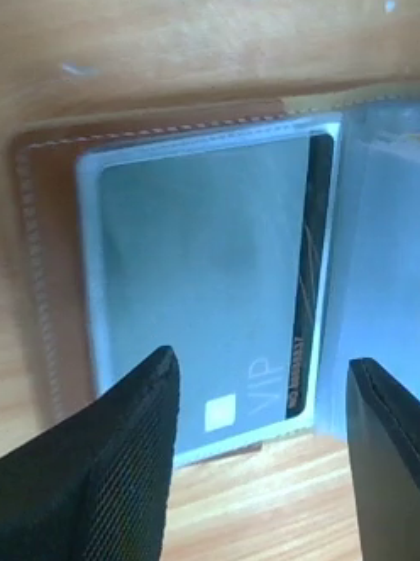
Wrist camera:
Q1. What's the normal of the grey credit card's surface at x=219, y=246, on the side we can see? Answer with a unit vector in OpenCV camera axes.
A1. (0.27, 0.46, -0.84)

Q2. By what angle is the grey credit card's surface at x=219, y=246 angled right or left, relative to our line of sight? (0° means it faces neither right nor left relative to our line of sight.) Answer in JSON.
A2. {"direction": "right", "degrees": 18}

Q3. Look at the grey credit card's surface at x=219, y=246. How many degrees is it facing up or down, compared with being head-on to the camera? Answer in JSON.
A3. {"direction": "down", "degrees": 26}

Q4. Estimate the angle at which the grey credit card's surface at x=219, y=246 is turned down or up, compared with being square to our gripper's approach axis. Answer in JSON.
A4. {"direction": "up", "degrees": 21}

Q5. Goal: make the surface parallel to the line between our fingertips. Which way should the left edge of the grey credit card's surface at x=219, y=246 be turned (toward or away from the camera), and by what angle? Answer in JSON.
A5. {"turn": "away", "degrees": 21}

